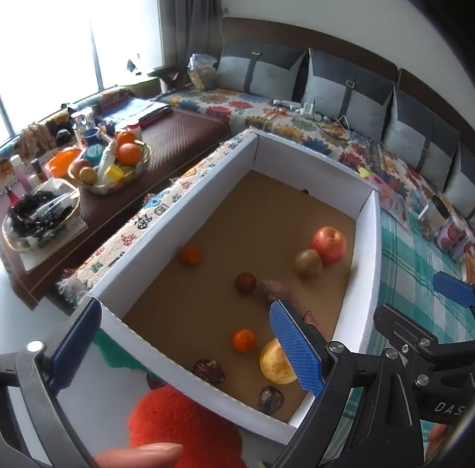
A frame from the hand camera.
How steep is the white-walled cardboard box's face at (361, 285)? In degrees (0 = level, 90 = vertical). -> 88 deg
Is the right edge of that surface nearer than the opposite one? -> yes
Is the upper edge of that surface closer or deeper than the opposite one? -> deeper
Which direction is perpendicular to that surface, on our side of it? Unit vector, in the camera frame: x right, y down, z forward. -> (-0.89, -0.41, 0.22)
